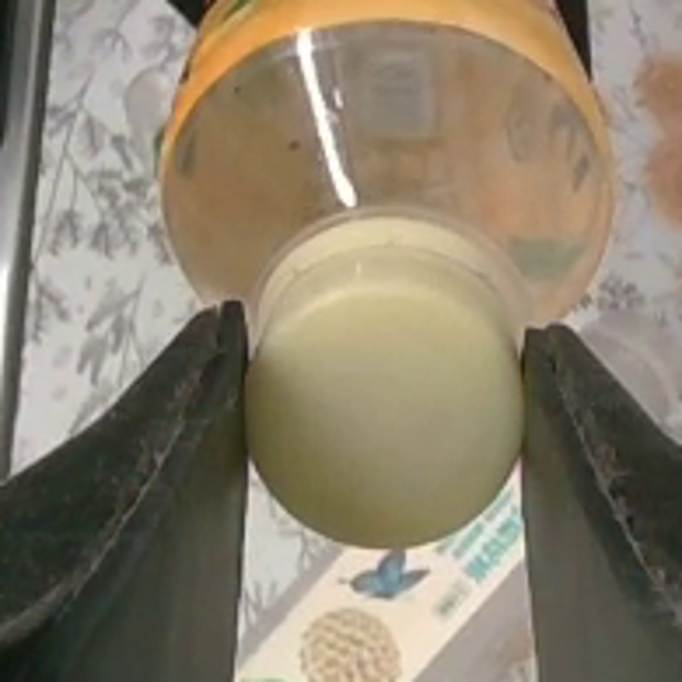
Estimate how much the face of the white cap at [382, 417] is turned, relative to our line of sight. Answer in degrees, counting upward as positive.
-23
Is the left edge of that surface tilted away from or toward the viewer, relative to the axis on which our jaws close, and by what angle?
0 degrees
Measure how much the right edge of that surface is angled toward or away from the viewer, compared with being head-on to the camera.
1 degree toward
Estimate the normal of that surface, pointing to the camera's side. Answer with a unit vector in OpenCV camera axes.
(-0.04, 0.34, -0.94)
